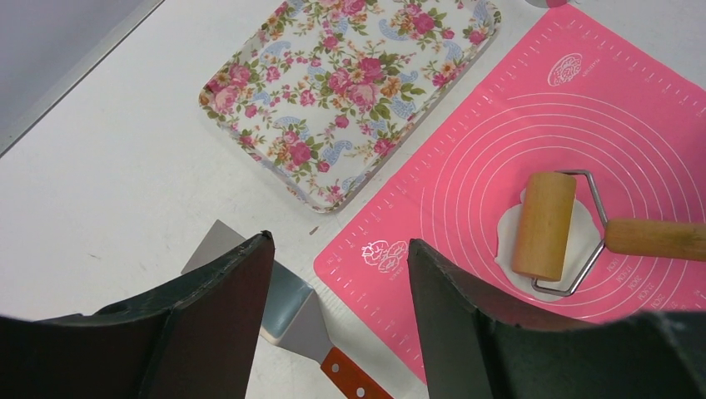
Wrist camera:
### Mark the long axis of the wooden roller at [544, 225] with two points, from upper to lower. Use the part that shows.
[551, 172] and [536, 279]

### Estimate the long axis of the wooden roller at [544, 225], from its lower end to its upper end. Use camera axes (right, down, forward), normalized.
x=0.19, y=-0.97, z=0.11

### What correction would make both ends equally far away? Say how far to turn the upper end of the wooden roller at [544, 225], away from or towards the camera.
turn it towards the camera by 7 degrees

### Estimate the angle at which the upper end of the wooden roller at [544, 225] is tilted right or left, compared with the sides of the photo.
right by 8 degrees

